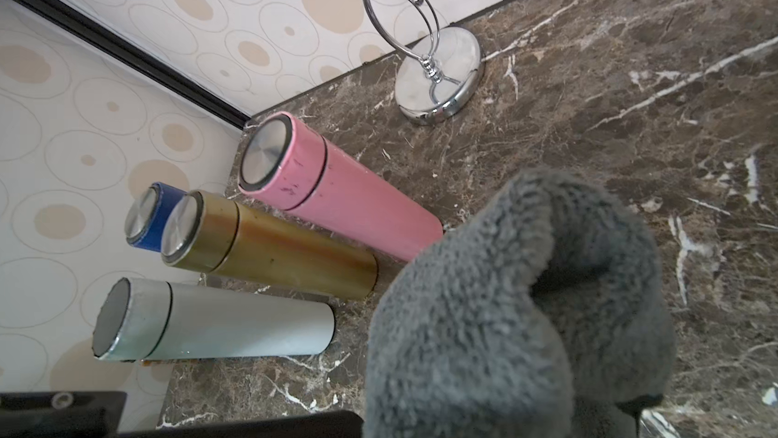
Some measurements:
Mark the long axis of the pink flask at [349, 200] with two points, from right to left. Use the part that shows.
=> [437, 247] and [246, 145]
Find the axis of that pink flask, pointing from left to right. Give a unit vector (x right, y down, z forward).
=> [0.60, 0.31, 0.74]
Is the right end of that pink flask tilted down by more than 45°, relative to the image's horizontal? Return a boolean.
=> false
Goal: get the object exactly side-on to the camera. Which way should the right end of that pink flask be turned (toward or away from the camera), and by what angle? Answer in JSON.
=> {"turn": "toward", "degrees": 45}
